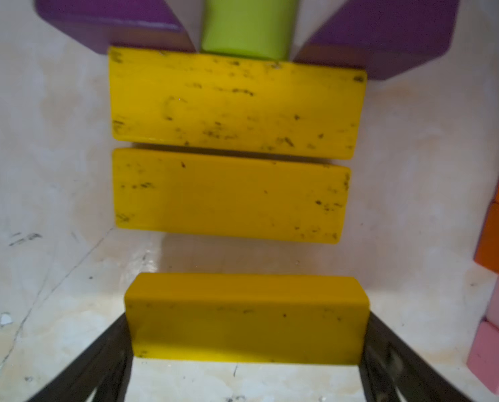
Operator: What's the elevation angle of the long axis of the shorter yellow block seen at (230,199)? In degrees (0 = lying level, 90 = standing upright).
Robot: 0°
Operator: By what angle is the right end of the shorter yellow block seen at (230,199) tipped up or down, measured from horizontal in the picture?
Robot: 4° down
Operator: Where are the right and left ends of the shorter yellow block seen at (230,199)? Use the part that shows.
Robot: (347,207) and (110,190)
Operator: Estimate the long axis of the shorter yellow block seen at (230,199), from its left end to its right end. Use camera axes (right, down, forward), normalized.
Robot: (0.99, 0.06, 0.09)
